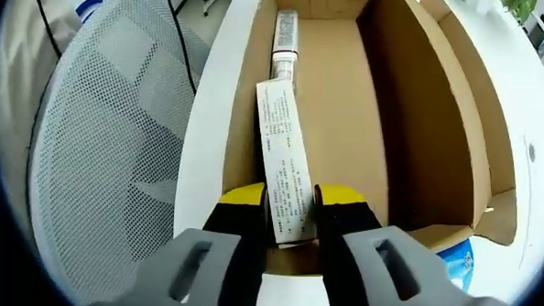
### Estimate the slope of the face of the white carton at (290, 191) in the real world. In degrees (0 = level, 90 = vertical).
5°

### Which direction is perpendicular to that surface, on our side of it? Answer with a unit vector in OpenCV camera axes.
[-0.14, -0.32, -0.94]

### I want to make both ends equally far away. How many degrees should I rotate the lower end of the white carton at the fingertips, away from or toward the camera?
turn it 18° away from the camera

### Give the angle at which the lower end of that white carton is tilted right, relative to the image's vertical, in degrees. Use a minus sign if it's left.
9

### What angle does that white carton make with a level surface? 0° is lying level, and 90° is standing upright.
3°

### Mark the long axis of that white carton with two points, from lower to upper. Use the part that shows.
(298, 241) and (274, 79)

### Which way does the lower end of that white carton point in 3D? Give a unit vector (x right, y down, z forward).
[0.11, 0.95, -0.30]

